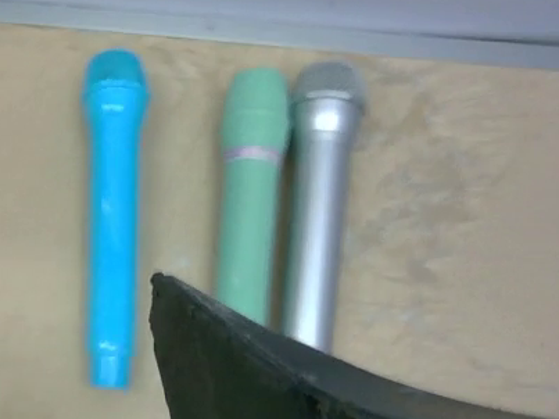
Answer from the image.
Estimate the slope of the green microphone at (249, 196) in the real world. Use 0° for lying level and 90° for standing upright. 6 degrees.
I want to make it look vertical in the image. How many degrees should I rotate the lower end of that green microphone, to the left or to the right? Turn it 5 degrees to the right.
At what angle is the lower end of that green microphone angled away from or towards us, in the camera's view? 16 degrees towards us.
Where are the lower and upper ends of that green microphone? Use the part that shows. (239, 322) and (259, 68)
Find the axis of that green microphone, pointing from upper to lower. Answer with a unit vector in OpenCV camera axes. x=-0.06, y=0.97, z=-0.24
